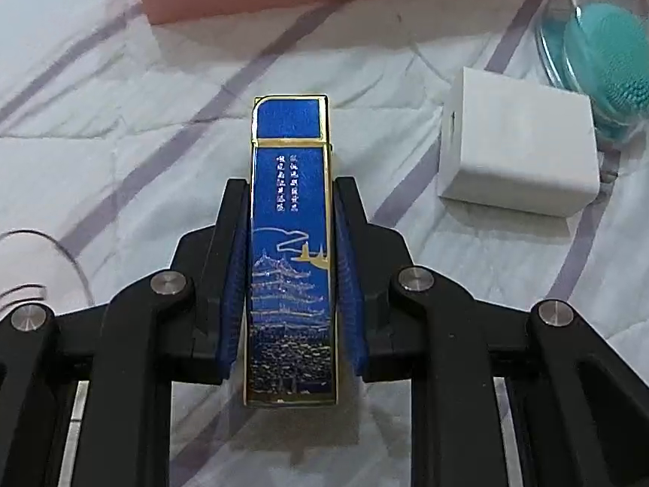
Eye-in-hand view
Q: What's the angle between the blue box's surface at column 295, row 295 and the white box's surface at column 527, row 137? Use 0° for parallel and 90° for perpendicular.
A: 5°.
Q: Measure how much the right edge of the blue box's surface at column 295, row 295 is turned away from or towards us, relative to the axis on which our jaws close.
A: 1° towards.
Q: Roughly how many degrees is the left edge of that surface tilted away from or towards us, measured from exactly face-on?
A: 1° towards.
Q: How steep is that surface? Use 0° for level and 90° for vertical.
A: 5°.
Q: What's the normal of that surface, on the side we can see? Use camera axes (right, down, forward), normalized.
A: (0.07, -0.18, -0.98)
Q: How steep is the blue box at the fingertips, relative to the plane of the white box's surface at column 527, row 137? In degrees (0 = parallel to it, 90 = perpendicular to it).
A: 4°.
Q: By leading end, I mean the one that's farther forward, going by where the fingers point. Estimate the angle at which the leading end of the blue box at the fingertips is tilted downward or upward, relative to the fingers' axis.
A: 42° up.
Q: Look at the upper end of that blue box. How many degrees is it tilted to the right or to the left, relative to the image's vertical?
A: 2° left.
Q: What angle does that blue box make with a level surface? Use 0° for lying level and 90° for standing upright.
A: 4°.
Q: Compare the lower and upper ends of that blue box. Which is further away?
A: Upper.
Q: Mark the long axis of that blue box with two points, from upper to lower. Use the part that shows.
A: column 286, row 95 and column 296, row 406
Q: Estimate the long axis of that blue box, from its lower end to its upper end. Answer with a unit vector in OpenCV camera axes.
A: (-0.06, -0.98, 0.20)
